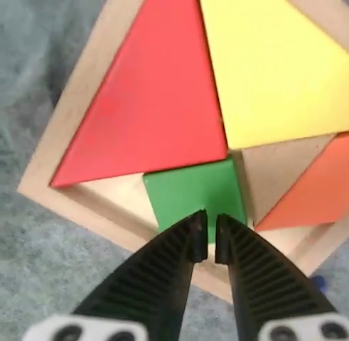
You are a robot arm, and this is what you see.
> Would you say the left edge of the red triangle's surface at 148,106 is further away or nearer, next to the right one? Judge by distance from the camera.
further away
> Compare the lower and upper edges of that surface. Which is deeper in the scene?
lower
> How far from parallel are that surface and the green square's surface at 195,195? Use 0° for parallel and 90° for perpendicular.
5°
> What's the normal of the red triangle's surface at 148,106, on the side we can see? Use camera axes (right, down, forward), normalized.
x=-0.20, y=0.40, z=-0.90
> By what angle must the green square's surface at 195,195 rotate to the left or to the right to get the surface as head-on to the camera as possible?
turn it 9° right
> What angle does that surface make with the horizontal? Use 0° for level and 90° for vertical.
4°
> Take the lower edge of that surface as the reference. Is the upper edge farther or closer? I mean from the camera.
closer
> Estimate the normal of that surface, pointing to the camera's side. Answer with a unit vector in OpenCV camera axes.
x=-0.18, y=0.48, z=-0.86
